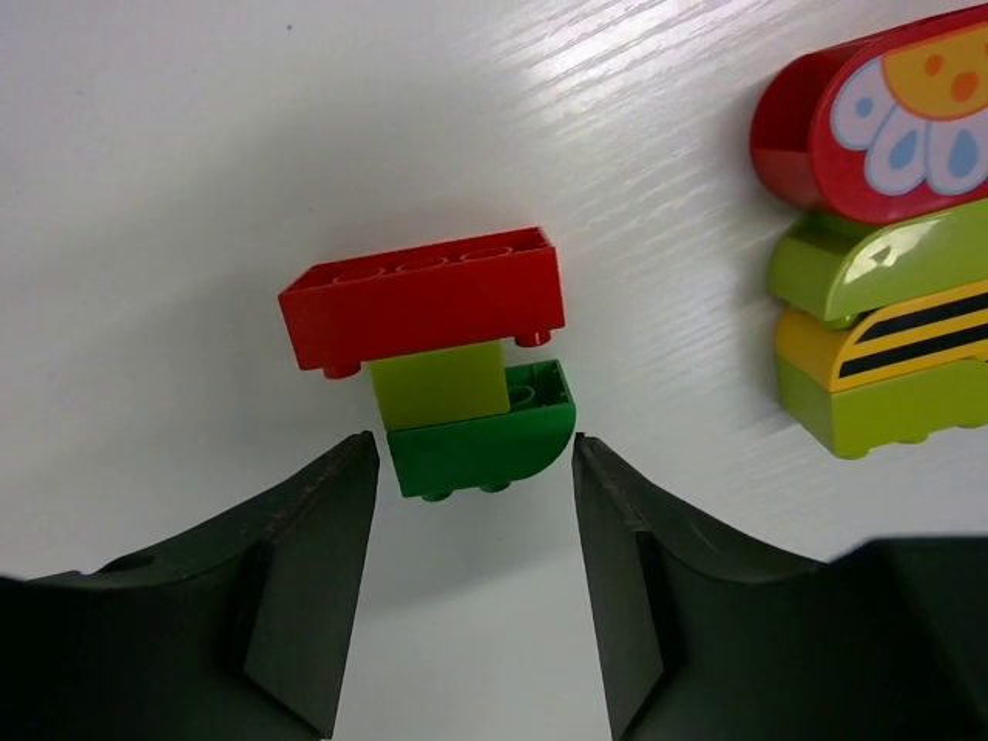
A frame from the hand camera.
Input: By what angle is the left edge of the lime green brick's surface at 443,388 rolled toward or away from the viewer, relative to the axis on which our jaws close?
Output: 2 deg toward.
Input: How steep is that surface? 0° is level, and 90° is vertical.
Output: 3 deg.
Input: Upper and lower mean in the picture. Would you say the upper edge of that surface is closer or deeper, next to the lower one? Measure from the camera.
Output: Closer.
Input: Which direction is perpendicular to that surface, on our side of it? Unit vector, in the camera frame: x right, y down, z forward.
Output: [0.04, 0.42, -0.91]
